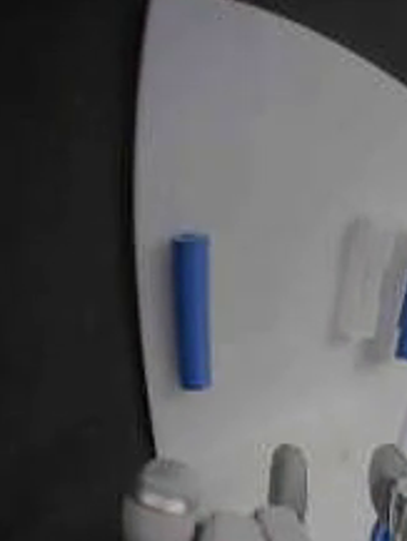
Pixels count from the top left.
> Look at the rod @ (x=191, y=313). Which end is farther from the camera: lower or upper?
Lower
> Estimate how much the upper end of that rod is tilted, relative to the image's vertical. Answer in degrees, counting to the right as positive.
-2
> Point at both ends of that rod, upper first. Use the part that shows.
(x=190, y=234) and (x=195, y=390)
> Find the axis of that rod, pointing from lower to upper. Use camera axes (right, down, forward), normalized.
(-0.02, -0.98, -0.18)
